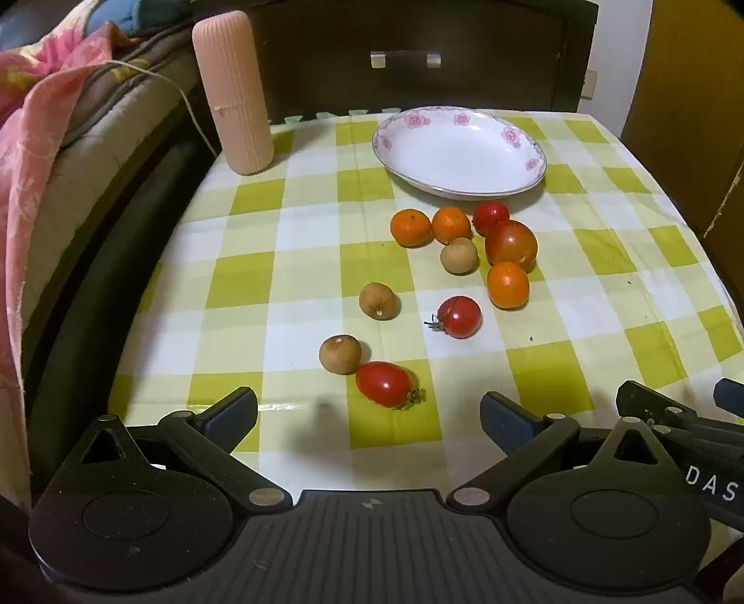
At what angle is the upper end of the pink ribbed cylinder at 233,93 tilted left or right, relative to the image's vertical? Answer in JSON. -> {"direction": "left", "degrees": 14}
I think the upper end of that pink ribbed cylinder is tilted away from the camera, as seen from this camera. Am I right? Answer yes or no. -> No
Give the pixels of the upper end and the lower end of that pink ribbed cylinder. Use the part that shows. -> 215,15 and 254,172
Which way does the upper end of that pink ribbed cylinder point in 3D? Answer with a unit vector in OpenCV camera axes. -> x=-0.02, y=-0.57, z=-0.82
